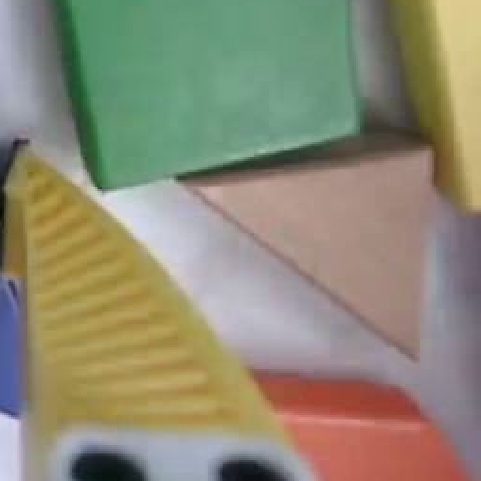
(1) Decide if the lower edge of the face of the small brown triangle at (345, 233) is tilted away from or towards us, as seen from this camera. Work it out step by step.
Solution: Normal (right, down, forward): [0.34, 0.52, -0.78]
Result: Away from us
